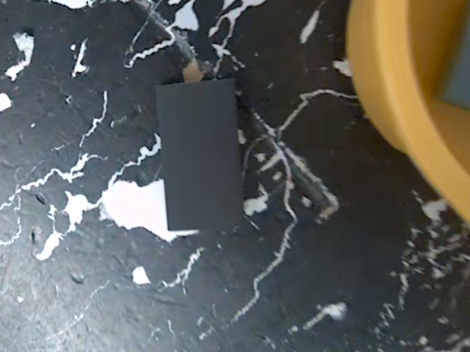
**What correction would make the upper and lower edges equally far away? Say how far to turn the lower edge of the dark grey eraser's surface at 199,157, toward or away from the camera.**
Turn it 7° toward the camera

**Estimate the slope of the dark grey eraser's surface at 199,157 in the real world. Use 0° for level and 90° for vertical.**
1°

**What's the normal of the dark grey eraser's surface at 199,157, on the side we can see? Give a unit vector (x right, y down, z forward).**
(0.06, 0.16, -0.99)

